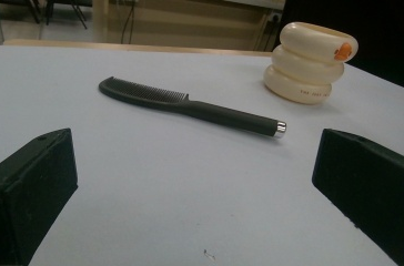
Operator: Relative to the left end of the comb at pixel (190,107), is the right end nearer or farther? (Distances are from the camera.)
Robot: Nearer.
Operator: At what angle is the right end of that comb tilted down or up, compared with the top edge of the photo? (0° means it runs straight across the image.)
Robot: Down by 15°.
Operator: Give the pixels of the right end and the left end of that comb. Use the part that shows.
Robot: (285,132) and (99,83)
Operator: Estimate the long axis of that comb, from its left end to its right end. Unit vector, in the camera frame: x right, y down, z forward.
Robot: [0.96, 0.27, -0.08]
